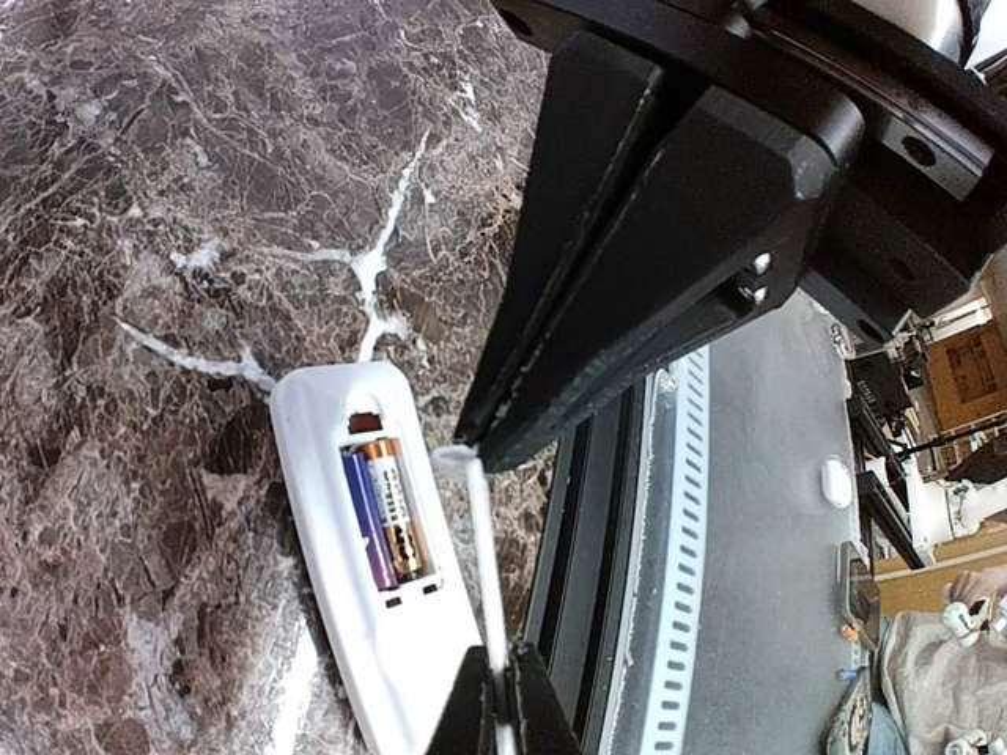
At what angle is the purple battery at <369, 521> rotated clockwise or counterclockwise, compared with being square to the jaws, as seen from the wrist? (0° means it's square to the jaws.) 17 deg counterclockwise
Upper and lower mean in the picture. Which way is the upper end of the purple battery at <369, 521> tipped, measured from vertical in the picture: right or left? left
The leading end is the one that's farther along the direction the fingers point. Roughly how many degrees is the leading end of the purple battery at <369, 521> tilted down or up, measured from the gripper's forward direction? 54 deg up
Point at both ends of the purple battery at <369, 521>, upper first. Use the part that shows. <353, 453> and <387, 589>
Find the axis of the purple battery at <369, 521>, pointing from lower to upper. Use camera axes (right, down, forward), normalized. (-0.27, -0.94, 0.21)
